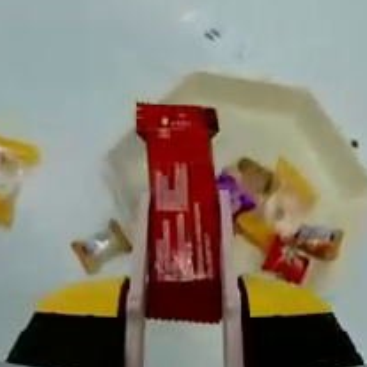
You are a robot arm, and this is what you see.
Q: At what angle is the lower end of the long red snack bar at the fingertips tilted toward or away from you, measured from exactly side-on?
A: 23° toward me
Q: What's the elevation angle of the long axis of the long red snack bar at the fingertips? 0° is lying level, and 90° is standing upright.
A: 0°
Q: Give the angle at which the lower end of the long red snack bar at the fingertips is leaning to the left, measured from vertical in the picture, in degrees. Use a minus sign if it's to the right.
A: 1
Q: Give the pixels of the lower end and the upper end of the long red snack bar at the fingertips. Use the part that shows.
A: (180, 323) and (184, 102)
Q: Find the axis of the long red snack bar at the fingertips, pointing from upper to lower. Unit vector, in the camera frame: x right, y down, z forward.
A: [-0.02, 0.90, -0.43]
